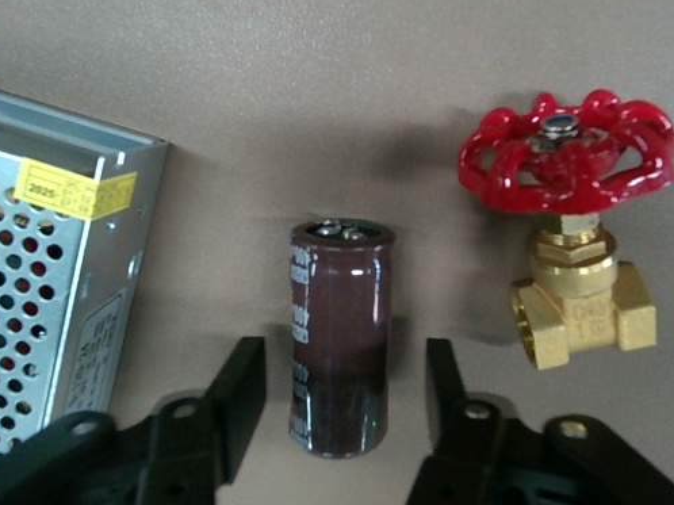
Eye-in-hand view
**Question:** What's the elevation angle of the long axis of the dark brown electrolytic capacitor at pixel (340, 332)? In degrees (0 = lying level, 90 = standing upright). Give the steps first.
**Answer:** Ends: lower (336, 456); upper (344, 220)
Axis, upper to lower (right, down, forward): x=-0.02, y=0.96, z=0.30
Up: x=-0.09, y=0.28, z=-0.96
Result: 1°

